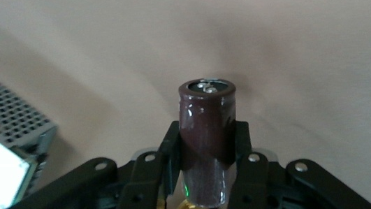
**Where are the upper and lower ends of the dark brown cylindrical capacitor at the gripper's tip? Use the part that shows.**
[208, 79] and [207, 207]

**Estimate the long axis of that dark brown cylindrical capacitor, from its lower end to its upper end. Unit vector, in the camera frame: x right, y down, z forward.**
x=-0.02, y=-0.94, z=-0.35

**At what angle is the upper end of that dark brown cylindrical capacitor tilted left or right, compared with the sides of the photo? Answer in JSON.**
{"direction": "none", "degrees": 0}

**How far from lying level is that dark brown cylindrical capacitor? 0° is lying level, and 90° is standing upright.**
3°

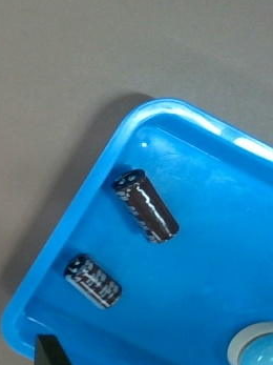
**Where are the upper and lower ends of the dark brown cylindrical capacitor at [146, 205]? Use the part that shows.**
[124, 173] and [168, 239]

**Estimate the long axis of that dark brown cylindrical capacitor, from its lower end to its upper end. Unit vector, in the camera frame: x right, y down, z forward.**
x=-0.48, y=-0.79, z=-0.37

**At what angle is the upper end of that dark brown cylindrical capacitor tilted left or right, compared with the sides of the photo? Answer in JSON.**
{"direction": "left", "degrees": 34}

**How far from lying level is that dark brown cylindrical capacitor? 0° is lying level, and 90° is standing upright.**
1°

